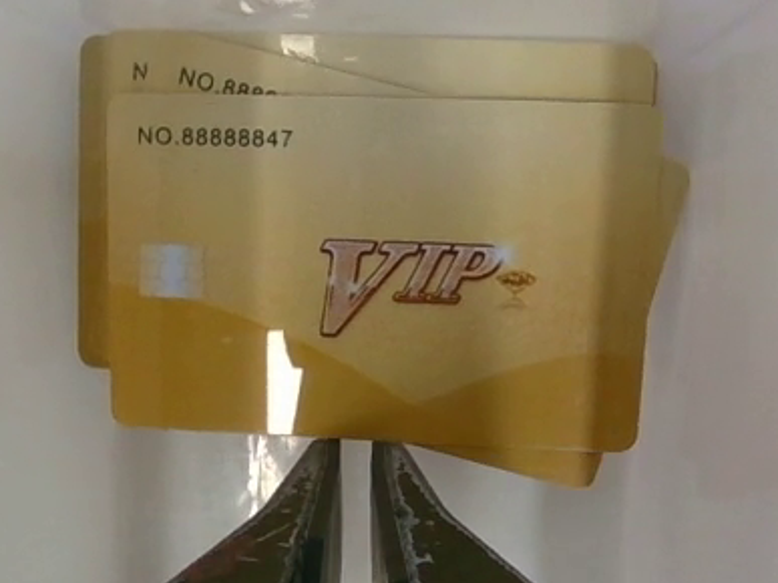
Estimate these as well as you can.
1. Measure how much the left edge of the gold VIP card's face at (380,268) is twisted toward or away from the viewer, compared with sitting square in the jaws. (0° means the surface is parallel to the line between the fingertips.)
1 deg away
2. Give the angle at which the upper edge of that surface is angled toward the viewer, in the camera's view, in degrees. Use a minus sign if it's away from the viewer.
-2
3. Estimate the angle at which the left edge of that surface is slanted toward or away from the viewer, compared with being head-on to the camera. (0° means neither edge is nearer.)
0 deg
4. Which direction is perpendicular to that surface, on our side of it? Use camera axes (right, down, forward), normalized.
[0.00, -0.02, -1.00]
